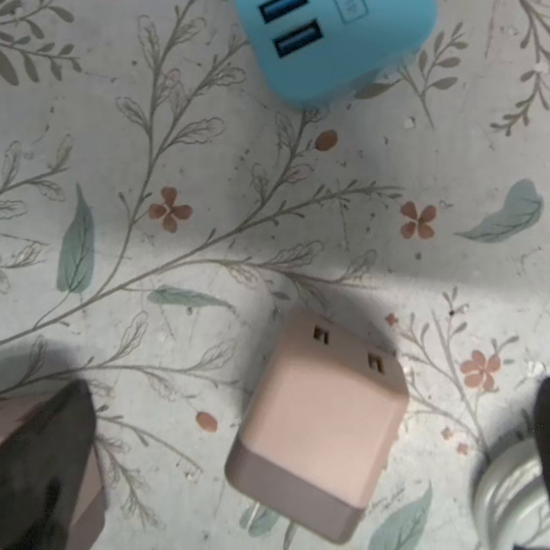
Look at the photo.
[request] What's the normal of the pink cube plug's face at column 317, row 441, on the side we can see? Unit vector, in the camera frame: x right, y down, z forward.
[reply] [-0.15, 0.27, -0.95]
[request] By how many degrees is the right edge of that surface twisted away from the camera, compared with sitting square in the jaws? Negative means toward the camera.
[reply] -5
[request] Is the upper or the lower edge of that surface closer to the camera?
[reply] upper
